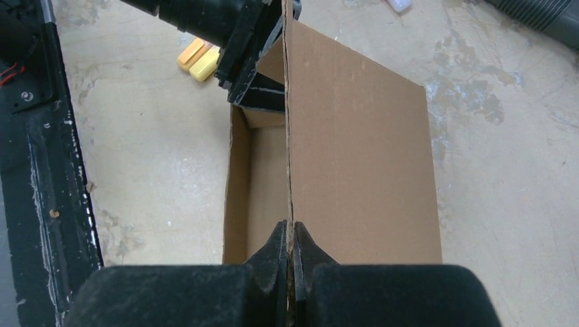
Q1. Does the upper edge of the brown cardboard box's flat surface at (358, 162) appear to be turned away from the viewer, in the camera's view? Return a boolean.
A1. True

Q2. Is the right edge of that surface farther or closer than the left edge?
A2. Farther

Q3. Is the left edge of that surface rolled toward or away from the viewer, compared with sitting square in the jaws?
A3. Toward the viewer

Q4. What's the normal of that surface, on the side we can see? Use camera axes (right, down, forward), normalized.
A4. x=0.66, y=-0.16, z=-0.73

